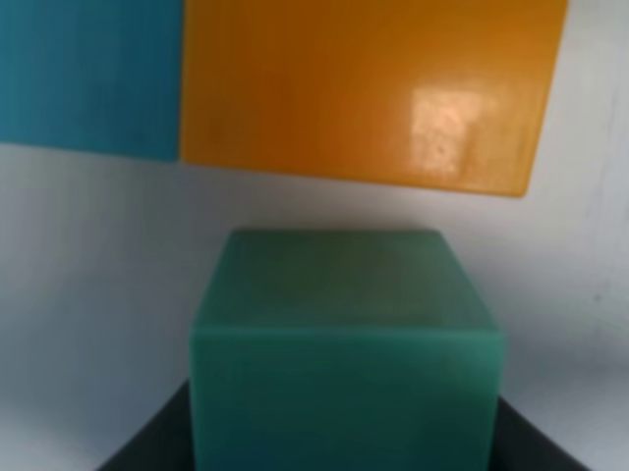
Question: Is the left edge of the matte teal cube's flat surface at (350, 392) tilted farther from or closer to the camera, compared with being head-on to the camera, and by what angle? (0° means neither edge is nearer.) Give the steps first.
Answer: Normal (right, down, forward): x=0.03, y=0.35, z=-0.94
Result: closer by 6°

